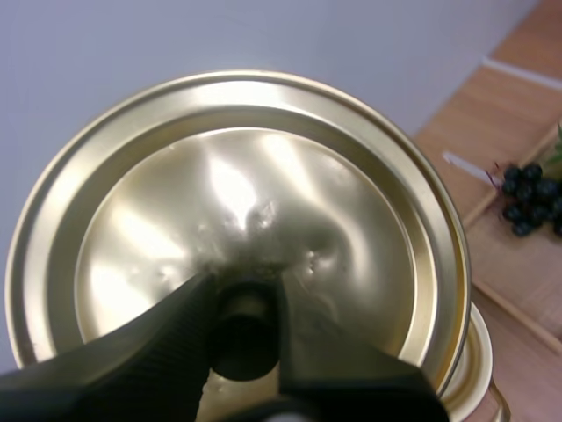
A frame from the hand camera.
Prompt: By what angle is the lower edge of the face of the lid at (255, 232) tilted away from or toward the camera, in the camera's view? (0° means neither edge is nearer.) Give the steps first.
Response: Normal (right, down, forward): x=0.03, y=0.05, z=-1.00
Result: away by 7°

